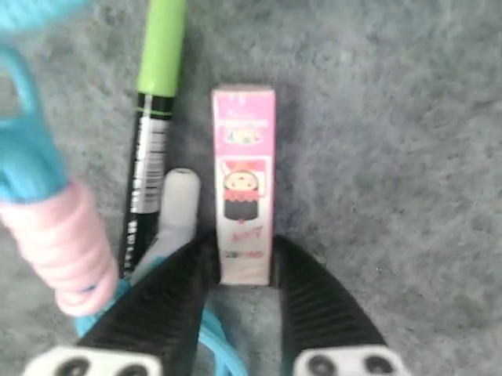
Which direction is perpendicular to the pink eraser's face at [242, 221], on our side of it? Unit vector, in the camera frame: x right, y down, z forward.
x=-0.04, y=0.45, z=-0.89
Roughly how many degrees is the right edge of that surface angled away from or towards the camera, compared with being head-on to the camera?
Towards by 4 degrees.
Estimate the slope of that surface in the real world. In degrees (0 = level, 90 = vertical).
9 degrees.
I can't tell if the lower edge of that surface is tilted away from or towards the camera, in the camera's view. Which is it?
Away.
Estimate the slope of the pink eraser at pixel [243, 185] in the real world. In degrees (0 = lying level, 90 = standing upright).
6 degrees.
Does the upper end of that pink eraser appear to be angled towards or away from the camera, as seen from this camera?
Towards.
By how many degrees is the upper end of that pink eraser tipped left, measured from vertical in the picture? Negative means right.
0
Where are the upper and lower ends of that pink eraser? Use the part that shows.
[243, 85] and [244, 284]
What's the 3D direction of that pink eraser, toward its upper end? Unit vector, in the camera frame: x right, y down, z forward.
x=0.01, y=-0.91, z=-0.42
